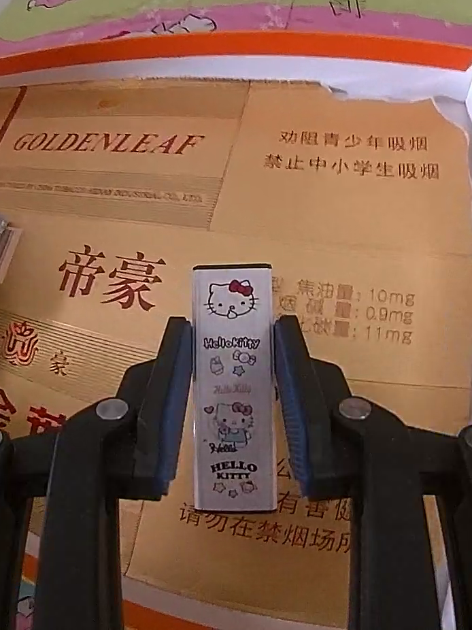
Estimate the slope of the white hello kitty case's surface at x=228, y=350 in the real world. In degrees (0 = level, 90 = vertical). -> 16 degrees
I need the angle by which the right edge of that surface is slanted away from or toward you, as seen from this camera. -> 5 degrees toward me
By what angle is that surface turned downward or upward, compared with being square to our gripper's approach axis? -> 30 degrees upward
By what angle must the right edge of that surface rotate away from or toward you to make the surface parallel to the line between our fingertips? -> Turn it 5 degrees away from me
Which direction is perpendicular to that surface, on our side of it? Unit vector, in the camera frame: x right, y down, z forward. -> x=-0.07, y=-0.05, z=-1.00
